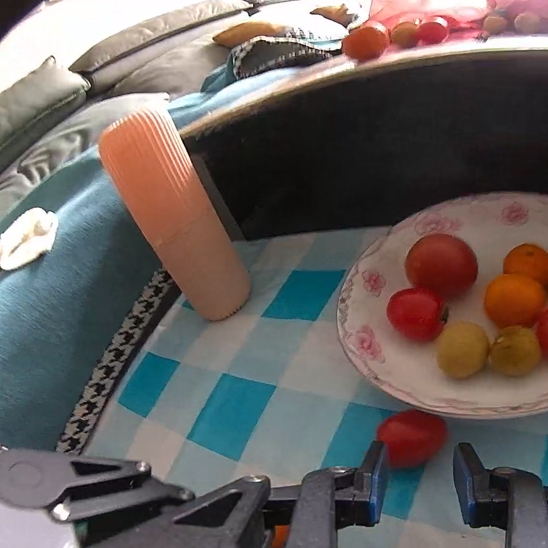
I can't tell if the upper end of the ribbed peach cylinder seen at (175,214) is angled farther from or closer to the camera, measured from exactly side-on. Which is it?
closer to the camera

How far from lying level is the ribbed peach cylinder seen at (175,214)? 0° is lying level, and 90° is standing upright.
85 degrees

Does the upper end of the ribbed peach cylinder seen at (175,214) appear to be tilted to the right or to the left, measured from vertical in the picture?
to the left

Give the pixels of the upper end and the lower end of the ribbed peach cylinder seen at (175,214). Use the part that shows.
(125,116) and (235,311)

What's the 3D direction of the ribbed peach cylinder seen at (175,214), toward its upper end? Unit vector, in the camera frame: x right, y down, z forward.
x=-0.40, y=-0.75, z=-0.53

